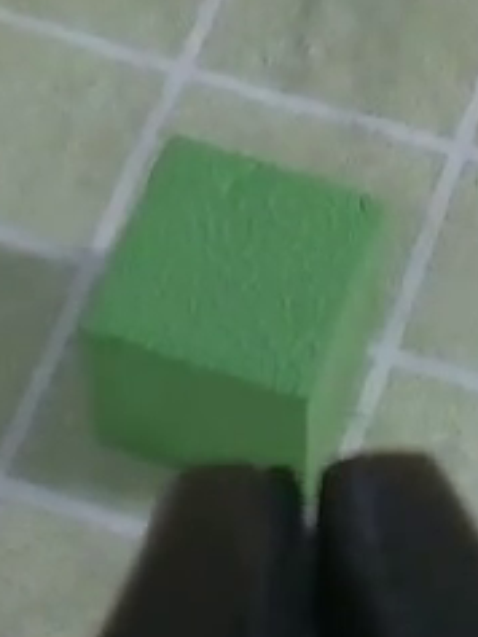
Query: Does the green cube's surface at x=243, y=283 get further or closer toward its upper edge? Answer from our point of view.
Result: further
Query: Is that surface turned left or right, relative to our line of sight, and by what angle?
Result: left by 1 degree
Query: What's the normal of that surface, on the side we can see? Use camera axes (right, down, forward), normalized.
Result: (-0.01, -0.48, -0.88)
